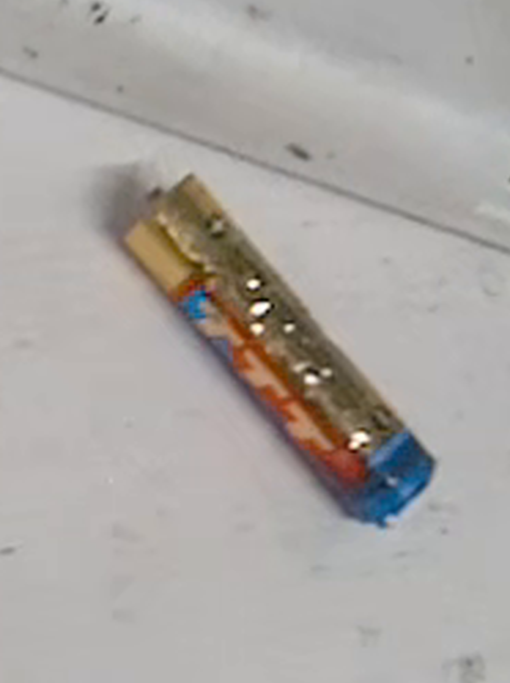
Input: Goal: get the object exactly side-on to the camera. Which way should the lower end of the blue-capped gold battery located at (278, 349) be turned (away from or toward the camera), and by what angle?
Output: Turn it toward the camera by 3°.
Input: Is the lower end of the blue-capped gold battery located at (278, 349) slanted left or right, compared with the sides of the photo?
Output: Right.
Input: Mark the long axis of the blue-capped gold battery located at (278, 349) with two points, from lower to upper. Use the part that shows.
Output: (407, 504) and (153, 199)
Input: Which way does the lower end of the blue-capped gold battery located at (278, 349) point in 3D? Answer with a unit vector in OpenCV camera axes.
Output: x=0.65, y=0.76, z=0.03
